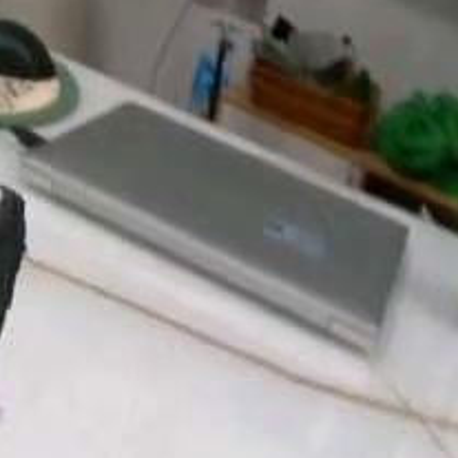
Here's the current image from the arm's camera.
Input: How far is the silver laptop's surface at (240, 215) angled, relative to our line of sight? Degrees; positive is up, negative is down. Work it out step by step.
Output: Normal (right, down, forward): x=0.21, y=-0.89, z=-0.40
Result: 67
